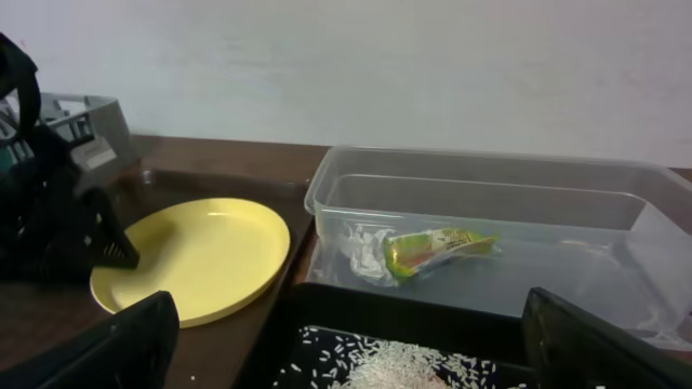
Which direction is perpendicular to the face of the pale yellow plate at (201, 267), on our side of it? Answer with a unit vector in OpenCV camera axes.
(0.00, -0.86, -0.51)
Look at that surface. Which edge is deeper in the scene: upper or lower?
Upper
